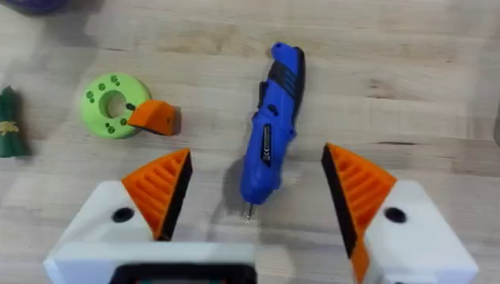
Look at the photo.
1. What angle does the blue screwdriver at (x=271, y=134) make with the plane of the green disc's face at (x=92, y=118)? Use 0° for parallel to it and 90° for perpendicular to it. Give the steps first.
Ends: lower (x=248, y=222); upper (x=294, y=45)
Axis, upper to lower (right, down, forward): [-0.26, 0.96, -0.13]
Other normal: [-0.05, -0.10, -0.99]
Result: 3 degrees.
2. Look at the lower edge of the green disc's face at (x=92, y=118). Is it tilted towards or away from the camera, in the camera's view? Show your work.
Normal (right, down, forward): [-0.05, -0.10, -0.99]
Result: Towards.
